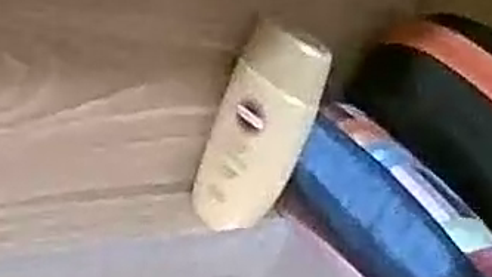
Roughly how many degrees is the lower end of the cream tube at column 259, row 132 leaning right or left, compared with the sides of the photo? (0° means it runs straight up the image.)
left by 21°
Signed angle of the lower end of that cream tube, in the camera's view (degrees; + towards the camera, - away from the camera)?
-19
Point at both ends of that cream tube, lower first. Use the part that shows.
column 218, row 232 and column 296, row 30
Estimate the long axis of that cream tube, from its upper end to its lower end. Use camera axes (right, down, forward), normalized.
x=-0.37, y=0.86, z=0.34
